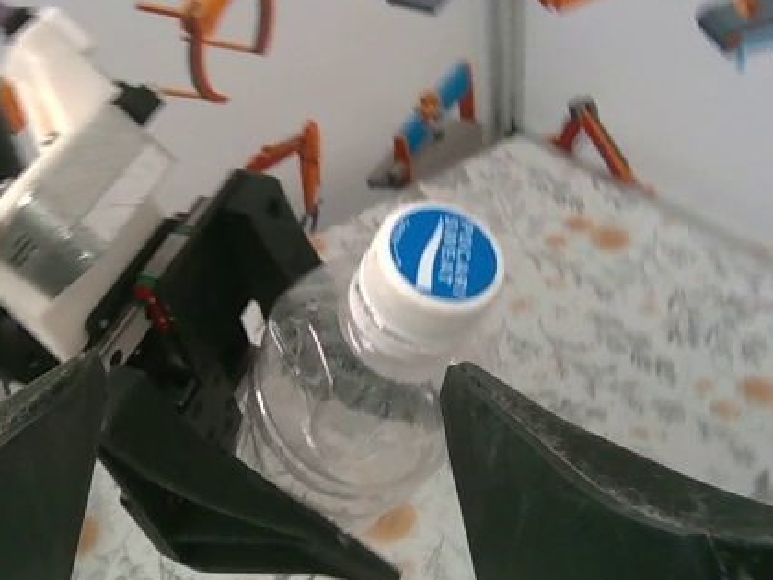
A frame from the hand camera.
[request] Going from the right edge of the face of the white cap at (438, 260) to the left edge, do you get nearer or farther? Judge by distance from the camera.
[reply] Nearer.
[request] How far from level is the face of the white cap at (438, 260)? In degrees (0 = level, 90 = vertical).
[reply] 30°.
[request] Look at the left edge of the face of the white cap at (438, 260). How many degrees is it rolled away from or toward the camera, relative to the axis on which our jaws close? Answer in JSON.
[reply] {"direction": "toward", "degrees": 6}
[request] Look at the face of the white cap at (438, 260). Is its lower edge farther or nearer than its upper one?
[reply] Nearer.
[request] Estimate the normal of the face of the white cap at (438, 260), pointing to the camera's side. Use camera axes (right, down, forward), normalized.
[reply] (0.23, -0.40, -0.89)
